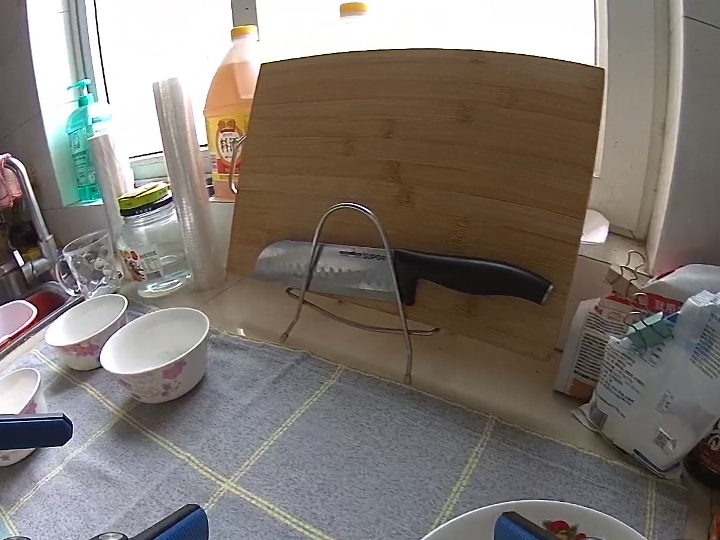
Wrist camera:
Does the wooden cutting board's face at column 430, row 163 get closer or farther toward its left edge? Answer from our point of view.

Farther.

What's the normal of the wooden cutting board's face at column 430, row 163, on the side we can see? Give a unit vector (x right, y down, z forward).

x=-0.50, y=-0.01, z=-0.86

